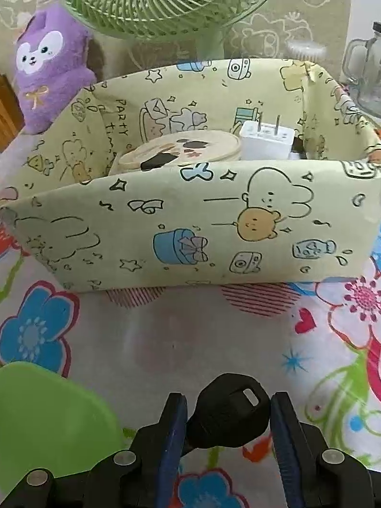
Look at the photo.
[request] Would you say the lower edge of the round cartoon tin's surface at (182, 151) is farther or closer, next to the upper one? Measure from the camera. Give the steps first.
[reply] Normal (right, down, forward): x=-0.13, y=-0.76, z=-0.64
Result: closer
